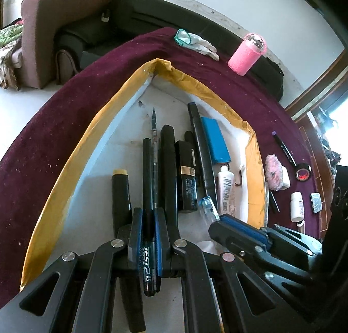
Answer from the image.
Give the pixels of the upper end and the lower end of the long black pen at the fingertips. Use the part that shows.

(x=147, y=138) and (x=149, y=296)

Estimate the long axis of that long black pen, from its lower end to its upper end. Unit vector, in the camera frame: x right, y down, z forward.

[-0.10, -0.84, 0.53]

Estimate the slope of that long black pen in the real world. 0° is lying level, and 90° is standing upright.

8 degrees

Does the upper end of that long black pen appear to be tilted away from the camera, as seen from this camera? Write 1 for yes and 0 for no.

1

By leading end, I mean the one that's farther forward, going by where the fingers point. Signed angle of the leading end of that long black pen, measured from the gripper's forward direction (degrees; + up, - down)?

45

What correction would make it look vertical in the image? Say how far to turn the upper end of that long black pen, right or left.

turn it right by 1 degree

